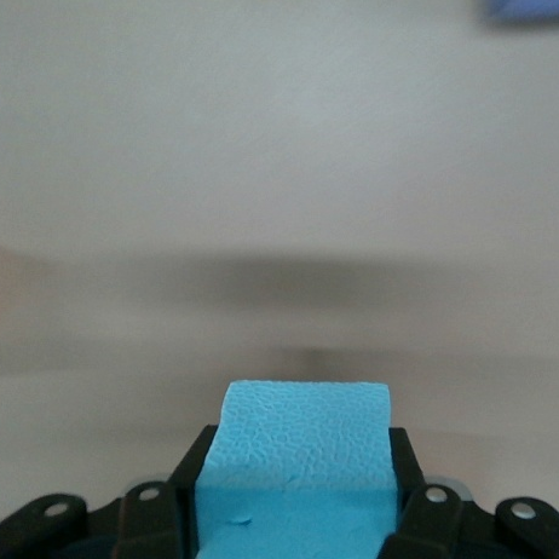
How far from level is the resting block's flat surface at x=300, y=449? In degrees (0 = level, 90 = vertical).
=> 81°.
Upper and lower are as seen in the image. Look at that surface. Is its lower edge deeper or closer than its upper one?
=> Closer.
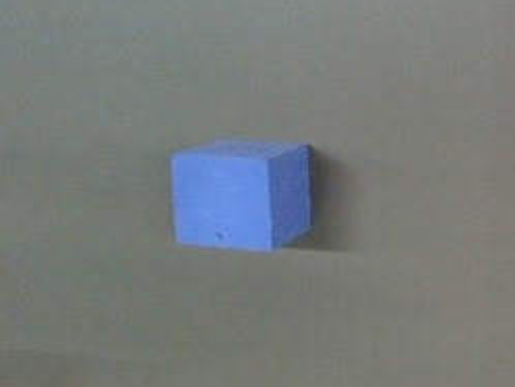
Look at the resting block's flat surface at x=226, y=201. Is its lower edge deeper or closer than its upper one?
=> Deeper.
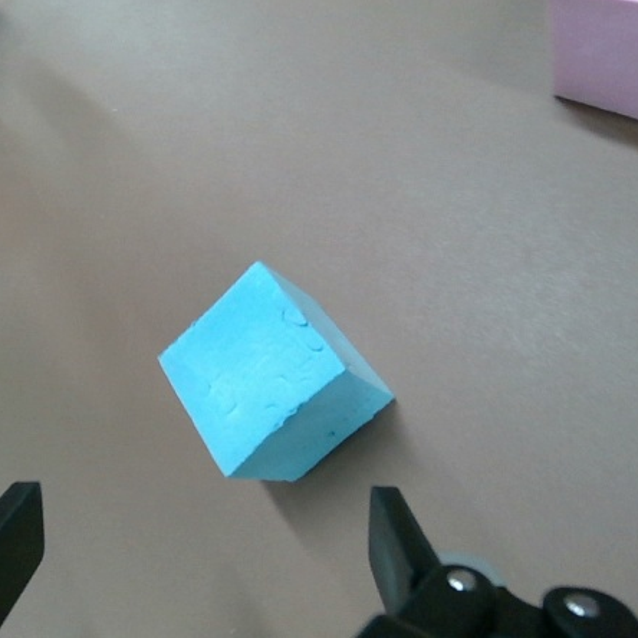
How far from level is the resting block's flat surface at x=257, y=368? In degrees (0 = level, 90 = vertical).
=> 1°.
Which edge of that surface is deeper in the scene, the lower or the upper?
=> The upper edge.
